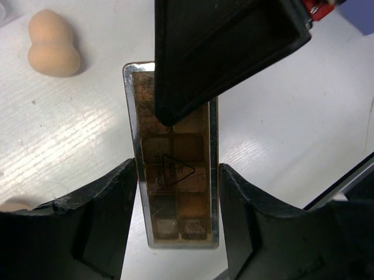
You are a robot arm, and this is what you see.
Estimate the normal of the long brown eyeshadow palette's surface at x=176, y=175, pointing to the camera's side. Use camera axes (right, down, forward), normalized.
(-0.04, 0.27, -0.96)

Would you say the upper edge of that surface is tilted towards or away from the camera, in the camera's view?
Towards

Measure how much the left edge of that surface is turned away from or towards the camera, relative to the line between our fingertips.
Away by 2 degrees

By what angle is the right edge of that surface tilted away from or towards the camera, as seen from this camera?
Towards by 5 degrees

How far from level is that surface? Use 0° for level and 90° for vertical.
20 degrees

